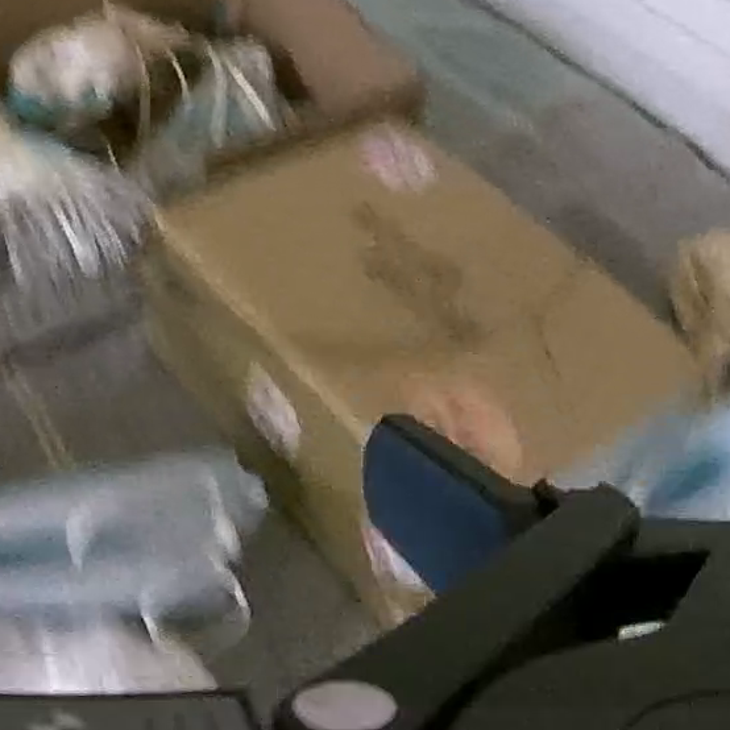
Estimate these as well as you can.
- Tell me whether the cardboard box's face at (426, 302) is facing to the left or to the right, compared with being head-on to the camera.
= right
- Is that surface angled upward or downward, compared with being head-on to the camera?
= up
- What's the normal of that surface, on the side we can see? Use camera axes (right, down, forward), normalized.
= [0.15, -0.65, -0.74]
